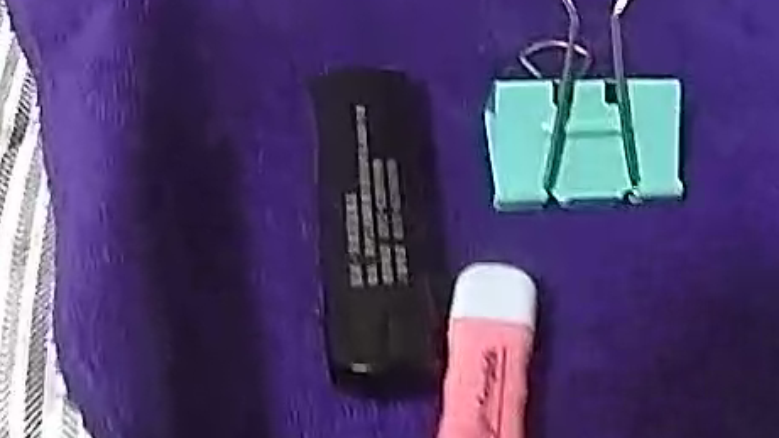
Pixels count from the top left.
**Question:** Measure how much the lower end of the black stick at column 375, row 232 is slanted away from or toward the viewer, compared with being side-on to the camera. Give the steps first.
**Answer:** Ends: lower column 391, row 397; upper column 365, row 68
Axis, upper to lower (right, down, forward): (0.08, 0.77, -0.63)
Result: 40 degrees toward the viewer

